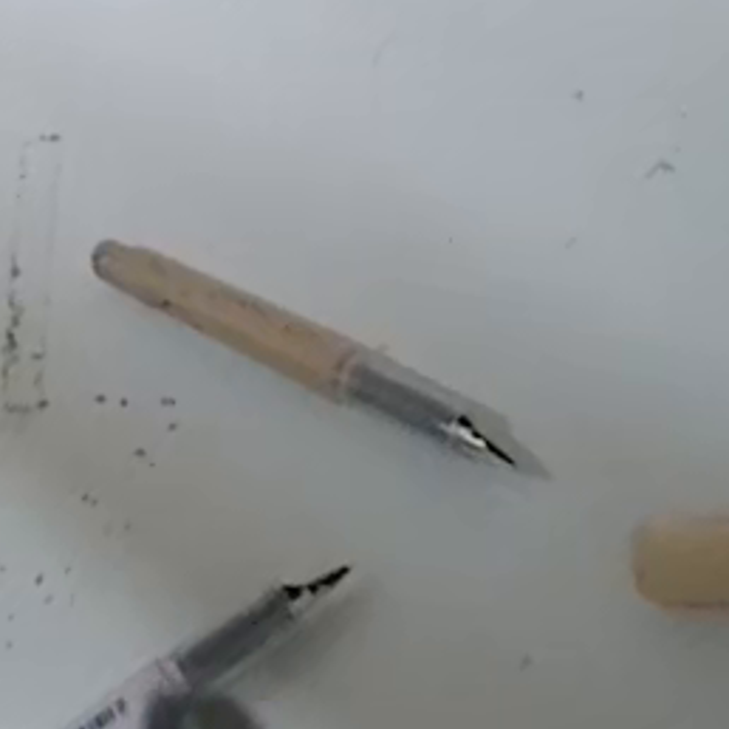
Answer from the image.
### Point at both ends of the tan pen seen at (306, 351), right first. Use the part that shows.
(537, 458) and (95, 252)

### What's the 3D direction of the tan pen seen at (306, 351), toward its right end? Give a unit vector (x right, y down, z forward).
(0.77, 0.31, -0.55)

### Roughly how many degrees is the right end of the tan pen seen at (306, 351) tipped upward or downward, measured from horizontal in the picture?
25 degrees down

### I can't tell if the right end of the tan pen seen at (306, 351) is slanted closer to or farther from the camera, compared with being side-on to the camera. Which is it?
Closer

